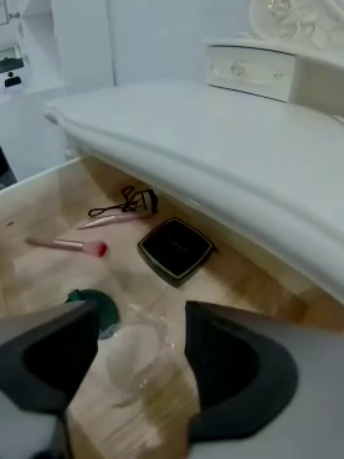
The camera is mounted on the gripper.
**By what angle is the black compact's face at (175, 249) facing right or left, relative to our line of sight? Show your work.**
Normal (right, down, forward): (0.10, -0.58, -0.81)
Result: Right by 8°

